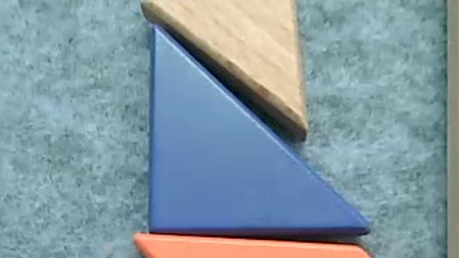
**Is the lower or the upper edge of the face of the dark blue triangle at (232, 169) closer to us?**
The lower edge

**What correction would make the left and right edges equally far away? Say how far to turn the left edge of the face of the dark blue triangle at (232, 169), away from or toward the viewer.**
Turn it 2° toward the viewer

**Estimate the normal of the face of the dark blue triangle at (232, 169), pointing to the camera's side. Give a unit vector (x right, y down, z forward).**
x=-0.04, y=-0.36, z=-0.93

